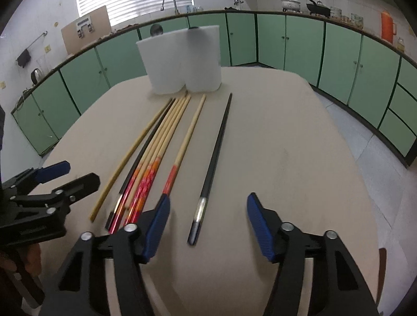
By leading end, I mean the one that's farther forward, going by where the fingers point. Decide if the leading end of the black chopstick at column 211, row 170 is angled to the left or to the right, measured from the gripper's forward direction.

right

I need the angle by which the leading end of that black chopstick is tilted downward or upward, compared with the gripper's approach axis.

up by 34 deg

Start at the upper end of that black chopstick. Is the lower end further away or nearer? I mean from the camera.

nearer

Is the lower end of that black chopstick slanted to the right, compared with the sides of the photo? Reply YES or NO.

NO

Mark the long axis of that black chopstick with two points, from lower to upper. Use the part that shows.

column 190, row 246 and column 231, row 93

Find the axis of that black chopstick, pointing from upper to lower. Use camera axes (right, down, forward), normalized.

(-0.22, 0.75, -0.63)

